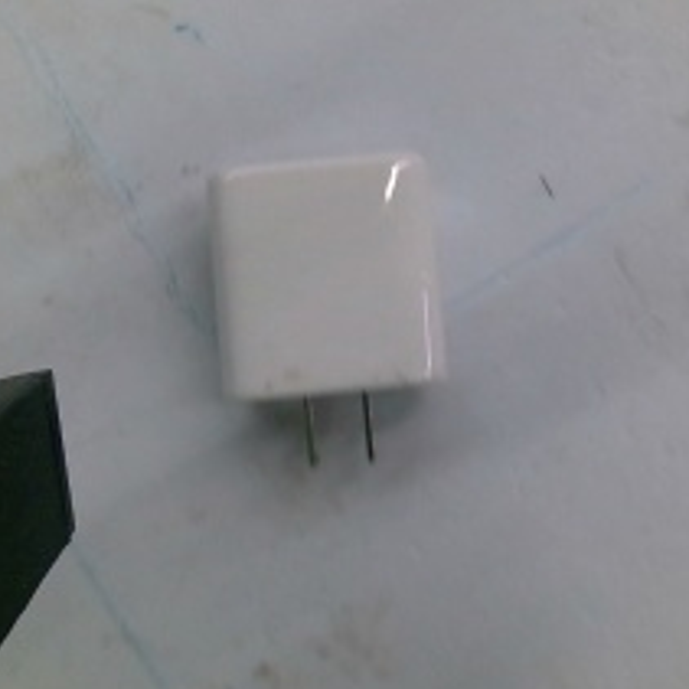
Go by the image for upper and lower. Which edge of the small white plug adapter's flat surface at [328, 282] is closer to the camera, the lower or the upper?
Lower

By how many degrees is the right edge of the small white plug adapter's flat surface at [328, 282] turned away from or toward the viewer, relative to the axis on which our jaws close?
Away by 1°

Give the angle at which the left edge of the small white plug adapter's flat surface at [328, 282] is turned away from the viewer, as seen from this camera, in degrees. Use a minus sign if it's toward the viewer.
0

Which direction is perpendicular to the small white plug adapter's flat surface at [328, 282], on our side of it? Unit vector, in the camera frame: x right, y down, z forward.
x=0.02, y=-0.13, z=-0.99

